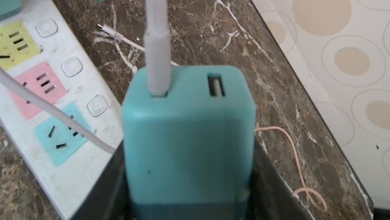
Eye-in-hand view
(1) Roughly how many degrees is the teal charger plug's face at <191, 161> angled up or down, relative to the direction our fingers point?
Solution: up by 17°
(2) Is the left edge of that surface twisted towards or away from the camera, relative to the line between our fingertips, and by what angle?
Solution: towards by 1°
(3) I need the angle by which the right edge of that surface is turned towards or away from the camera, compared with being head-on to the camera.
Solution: away by 2°
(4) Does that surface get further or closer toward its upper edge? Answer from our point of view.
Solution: closer
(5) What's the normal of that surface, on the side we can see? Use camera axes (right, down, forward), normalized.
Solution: x=0.04, y=0.51, z=-0.86
